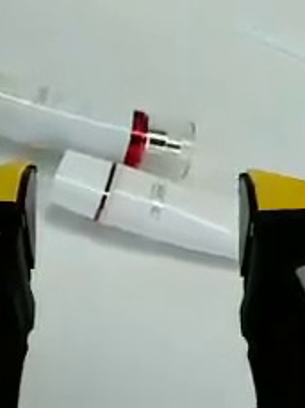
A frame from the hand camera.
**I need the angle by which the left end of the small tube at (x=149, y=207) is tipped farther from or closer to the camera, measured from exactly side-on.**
11° closer

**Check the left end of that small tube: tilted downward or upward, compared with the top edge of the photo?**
Up

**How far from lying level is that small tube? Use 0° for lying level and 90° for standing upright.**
5°

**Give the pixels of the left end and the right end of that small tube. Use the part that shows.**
(x=55, y=172) and (x=246, y=233)

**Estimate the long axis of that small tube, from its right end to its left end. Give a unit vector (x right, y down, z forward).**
(-0.93, -0.32, -0.18)

